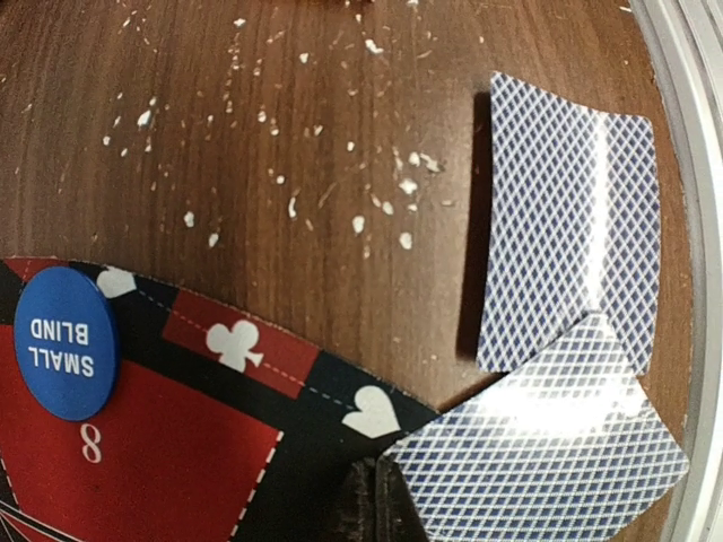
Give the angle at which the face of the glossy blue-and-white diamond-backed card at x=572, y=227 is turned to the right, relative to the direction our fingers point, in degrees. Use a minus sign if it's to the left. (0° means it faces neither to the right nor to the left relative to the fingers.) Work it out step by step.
Normal (right, down, forward): (-0.10, -0.04, -0.99)
Fingers: (0.04, -0.39, 0.92)
Result: -3

